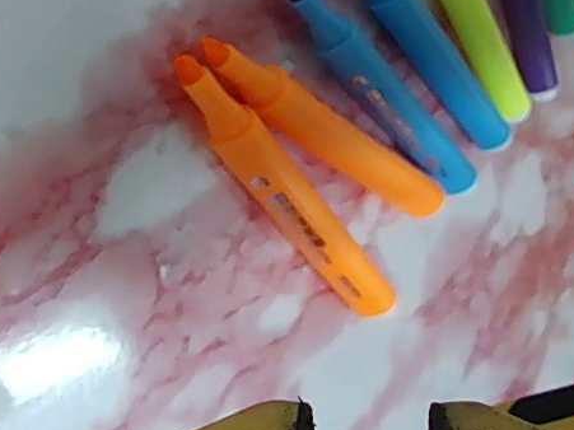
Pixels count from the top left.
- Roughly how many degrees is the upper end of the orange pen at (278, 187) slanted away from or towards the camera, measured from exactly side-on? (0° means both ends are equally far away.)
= 40° towards
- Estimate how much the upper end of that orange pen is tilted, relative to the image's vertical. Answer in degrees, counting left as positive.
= 39
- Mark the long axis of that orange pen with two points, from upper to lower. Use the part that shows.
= (175, 57) and (384, 313)
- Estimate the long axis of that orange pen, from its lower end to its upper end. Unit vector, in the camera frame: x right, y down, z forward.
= x=-0.48, y=-0.59, z=-0.65
